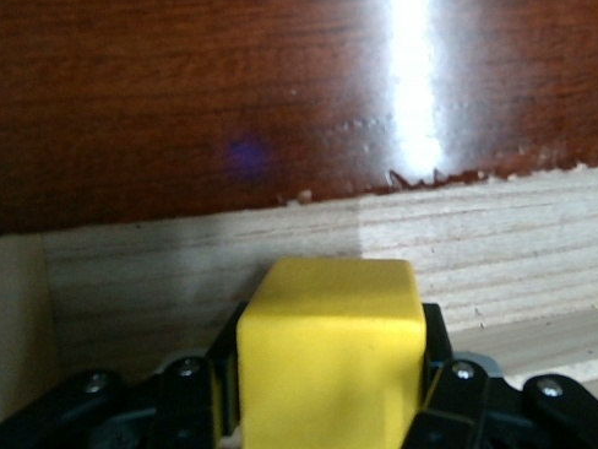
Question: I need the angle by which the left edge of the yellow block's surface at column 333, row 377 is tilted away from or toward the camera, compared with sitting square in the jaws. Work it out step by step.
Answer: Normal (right, down, forward): [-0.14, 0.22, -0.96]
Line between the fingertips: [0.99, 0.00, -0.15]
Result: 0°

